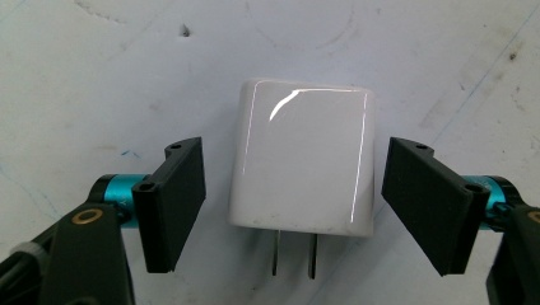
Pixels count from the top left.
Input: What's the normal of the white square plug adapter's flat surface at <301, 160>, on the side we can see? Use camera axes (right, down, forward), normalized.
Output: (0.02, -0.14, -0.99)
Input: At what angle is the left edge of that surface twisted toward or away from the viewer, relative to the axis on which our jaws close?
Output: toward by 1 degree
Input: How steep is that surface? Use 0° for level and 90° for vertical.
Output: 3 degrees
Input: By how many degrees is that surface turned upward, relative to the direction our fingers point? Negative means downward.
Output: 26
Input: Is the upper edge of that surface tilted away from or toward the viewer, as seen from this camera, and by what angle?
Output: away by 6 degrees
